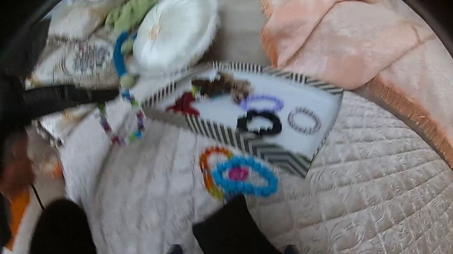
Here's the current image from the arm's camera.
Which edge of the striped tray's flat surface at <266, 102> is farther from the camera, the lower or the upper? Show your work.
Normal (right, down, forward): (-0.15, -0.78, -0.60)
Result: upper
